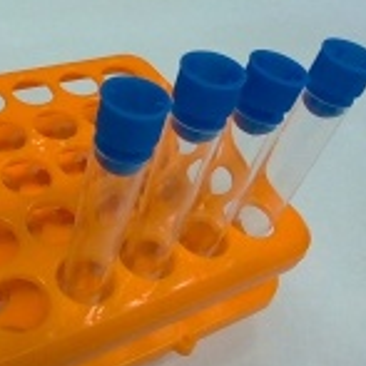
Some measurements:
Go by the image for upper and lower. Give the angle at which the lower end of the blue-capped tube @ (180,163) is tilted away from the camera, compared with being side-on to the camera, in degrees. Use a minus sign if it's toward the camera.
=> 43
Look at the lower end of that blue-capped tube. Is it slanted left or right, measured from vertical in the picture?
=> left
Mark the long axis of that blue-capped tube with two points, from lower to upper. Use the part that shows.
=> (139,275) and (219,54)
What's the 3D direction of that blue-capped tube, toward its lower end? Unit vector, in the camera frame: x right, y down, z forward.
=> [-0.27, 0.69, 0.67]
